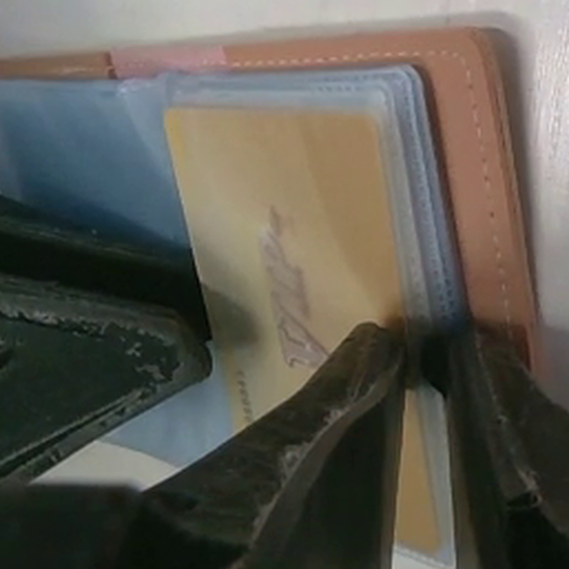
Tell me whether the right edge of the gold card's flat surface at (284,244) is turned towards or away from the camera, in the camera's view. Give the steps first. Normal (right, down, forward): [-0.70, 0.39, -0.60]
Result: Towards
